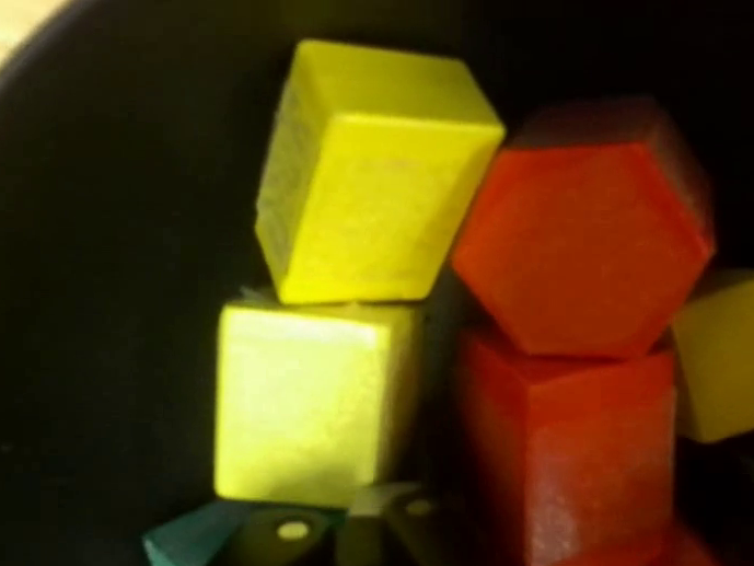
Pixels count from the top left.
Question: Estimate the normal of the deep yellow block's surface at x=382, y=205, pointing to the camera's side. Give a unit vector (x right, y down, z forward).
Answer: [0.19, 0.68, -0.71]

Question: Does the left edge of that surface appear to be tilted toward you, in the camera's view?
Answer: yes

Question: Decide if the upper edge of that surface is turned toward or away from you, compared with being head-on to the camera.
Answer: toward me

